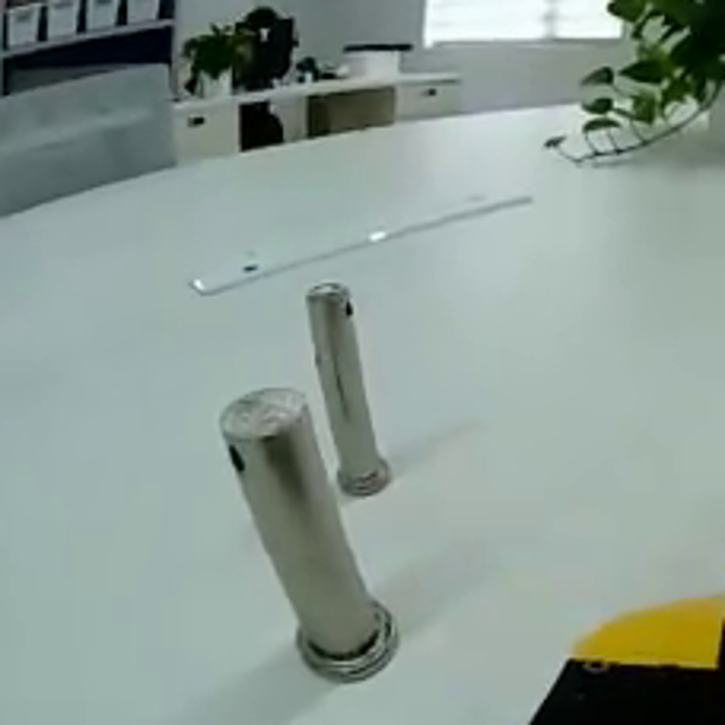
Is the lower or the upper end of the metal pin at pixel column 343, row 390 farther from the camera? Lower.
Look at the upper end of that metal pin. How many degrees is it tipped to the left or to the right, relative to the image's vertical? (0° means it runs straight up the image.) 11 degrees left.
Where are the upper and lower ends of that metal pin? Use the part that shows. column 325, row 283 and column 368, row 494
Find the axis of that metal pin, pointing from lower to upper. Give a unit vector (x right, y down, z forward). [-0.15, -0.89, -0.42]
